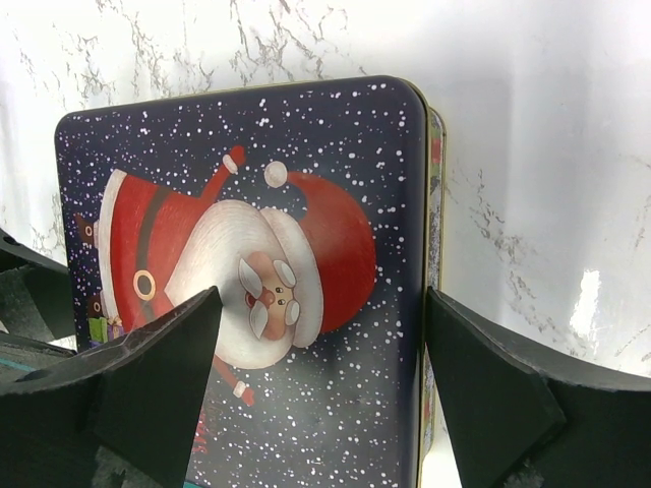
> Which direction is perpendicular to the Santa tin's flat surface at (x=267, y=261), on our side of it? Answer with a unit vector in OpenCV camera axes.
[-0.41, 0.13, -0.90]
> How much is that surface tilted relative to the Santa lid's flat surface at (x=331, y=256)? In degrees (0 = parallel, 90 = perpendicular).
1°
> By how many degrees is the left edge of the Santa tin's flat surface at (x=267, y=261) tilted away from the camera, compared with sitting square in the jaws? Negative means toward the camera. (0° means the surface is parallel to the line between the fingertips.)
25
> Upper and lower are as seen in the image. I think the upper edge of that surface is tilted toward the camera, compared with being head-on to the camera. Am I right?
yes
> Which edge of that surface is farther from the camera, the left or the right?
left
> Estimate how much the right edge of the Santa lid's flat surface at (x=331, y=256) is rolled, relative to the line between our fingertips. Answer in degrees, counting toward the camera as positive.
24
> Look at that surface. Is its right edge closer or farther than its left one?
closer
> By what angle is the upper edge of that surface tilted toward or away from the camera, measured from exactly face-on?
11° toward
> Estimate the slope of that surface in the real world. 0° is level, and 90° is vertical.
4°
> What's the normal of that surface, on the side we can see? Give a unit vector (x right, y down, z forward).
[-0.39, 0.15, -0.91]
